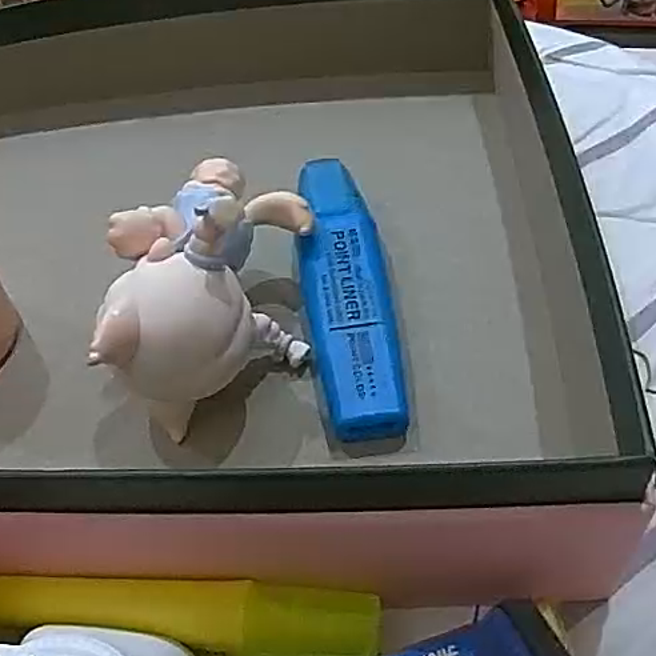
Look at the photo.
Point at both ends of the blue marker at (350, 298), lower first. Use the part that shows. (369, 440) and (328, 157)
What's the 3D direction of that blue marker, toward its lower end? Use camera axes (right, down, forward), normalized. (0.09, 0.79, -0.60)
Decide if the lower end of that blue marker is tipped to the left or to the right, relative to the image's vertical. To the right
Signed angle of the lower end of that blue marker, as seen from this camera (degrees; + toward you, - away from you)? 40
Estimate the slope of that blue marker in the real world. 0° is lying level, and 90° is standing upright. 5 degrees
